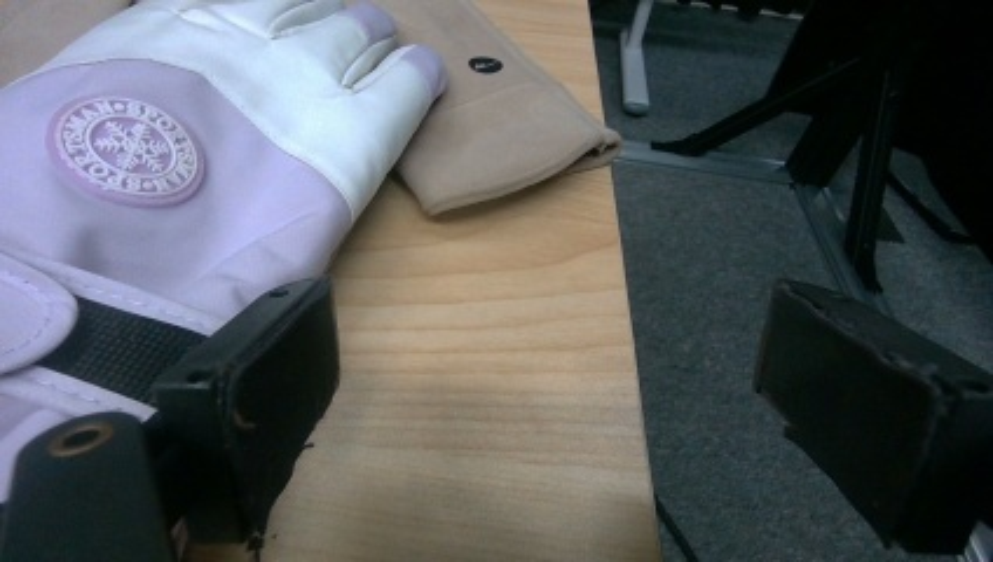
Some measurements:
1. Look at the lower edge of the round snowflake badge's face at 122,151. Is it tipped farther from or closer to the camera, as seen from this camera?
closer
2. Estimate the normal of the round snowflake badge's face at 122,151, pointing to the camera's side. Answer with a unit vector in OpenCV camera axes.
(0.44, -0.48, -0.76)
